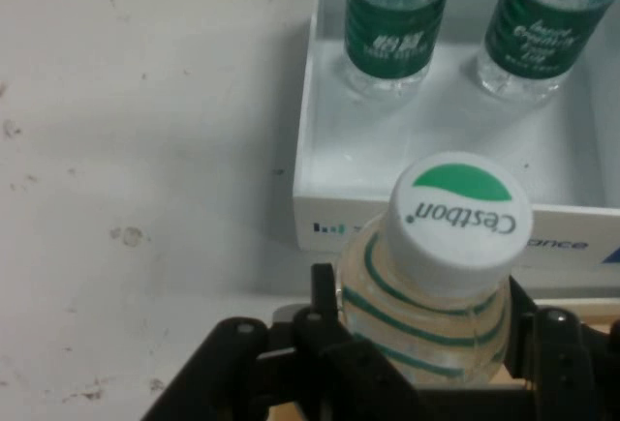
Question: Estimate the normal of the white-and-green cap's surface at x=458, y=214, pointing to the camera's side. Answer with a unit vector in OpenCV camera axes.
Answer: x=0.01, y=-0.60, z=-0.80

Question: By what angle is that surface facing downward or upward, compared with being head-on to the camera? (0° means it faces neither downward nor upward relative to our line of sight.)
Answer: 38° up

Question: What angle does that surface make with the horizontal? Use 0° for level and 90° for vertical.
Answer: 14°

